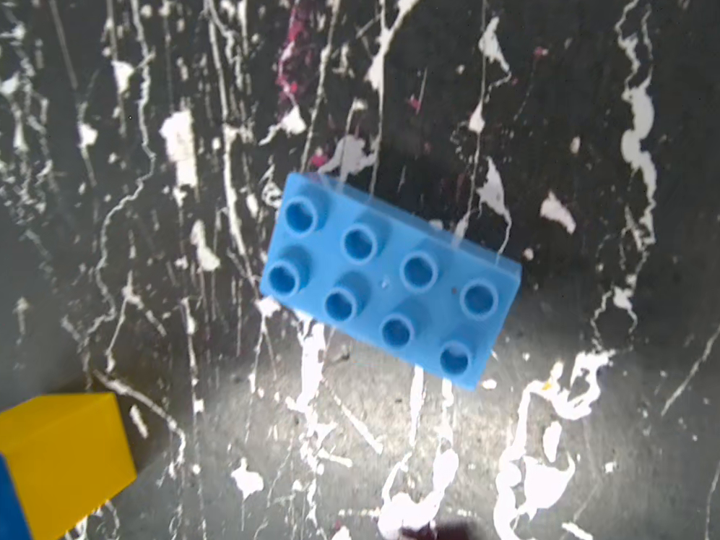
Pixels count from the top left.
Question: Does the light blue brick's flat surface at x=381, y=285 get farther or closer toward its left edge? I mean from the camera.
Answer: Farther.

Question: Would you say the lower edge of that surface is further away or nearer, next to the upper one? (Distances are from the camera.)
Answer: Further away.

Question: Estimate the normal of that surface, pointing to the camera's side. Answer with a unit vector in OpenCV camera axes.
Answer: (-0.34, 0.16, -0.93)

